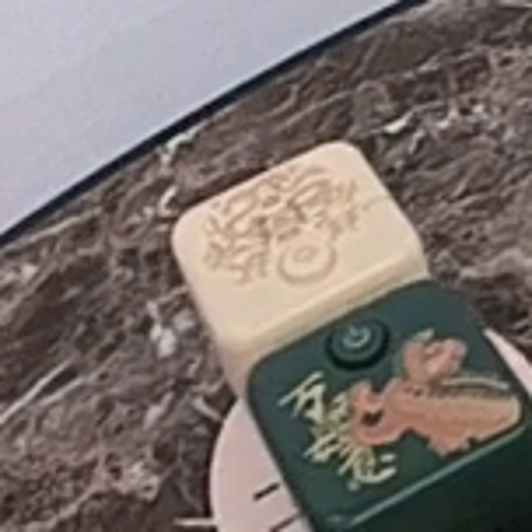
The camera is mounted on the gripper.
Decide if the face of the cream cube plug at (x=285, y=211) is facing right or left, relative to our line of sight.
Left

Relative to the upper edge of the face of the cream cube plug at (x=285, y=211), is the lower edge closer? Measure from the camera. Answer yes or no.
Yes

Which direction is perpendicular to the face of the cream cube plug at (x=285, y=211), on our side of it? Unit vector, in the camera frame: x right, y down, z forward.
(-0.27, -0.69, -0.67)

